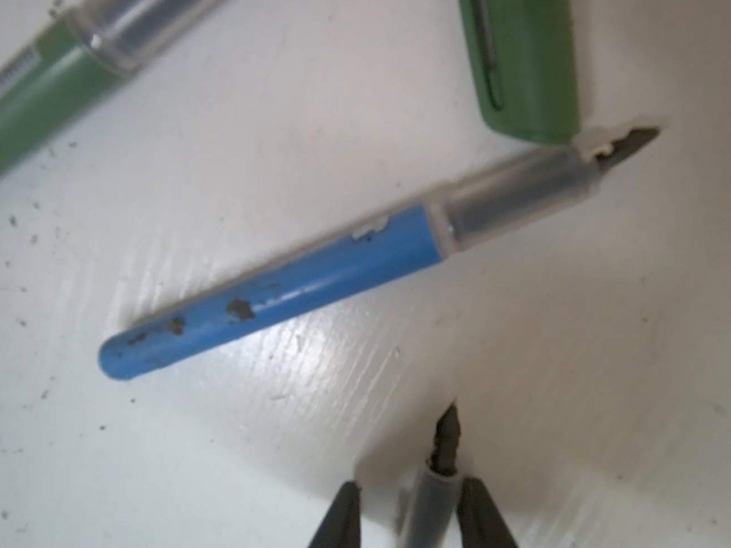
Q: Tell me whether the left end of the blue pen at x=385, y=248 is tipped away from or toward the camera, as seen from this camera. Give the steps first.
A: Ends: left x=101, y=368; right x=658, y=132
Axis, right to left (right, down, forward): (-0.91, 0.36, 0.20)
Result: Away from the camera.
